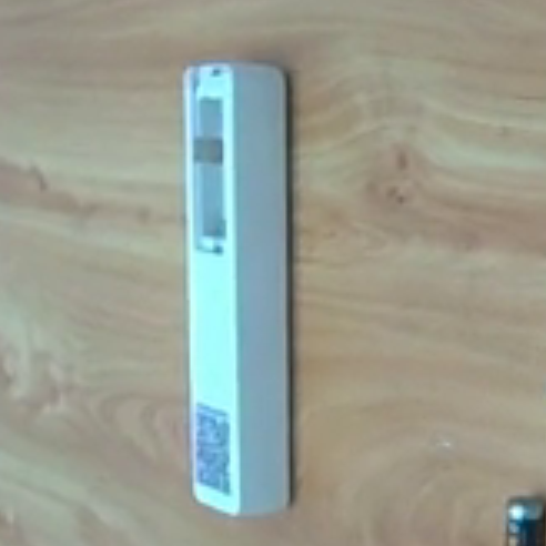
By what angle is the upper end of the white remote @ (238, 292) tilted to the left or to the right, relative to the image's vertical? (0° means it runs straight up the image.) 1° left
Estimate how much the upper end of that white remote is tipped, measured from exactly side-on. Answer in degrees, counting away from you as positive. -3
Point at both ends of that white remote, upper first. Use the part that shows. (232, 63) and (243, 515)
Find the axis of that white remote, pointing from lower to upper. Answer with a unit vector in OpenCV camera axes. (0.00, -1.00, -0.04)
